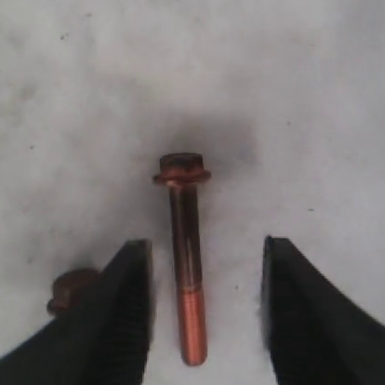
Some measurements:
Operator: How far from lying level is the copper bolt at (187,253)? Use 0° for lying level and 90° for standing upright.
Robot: 4°
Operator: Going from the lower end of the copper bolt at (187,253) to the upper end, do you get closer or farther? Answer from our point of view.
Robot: Closer
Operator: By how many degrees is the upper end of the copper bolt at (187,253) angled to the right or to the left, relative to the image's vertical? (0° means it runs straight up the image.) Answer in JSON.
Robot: {"direction": "left", "degrees": 5}
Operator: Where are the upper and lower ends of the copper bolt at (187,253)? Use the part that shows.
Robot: (178,153) and (196,365)
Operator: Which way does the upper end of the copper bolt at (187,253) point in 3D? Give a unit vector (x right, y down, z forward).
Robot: [-0.08, -0.98, -0.19]
